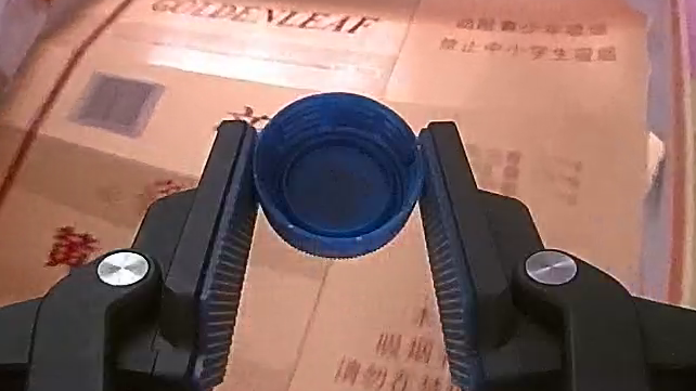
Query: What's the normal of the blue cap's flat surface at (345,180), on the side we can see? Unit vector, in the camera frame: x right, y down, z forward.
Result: (-0.18, 0.07, -0.98)
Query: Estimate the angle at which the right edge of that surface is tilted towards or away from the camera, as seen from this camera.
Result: towards the camera by 10°
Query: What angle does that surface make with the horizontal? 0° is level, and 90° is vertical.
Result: 34°
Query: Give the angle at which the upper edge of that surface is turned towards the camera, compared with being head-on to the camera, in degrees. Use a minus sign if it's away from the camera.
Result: 3
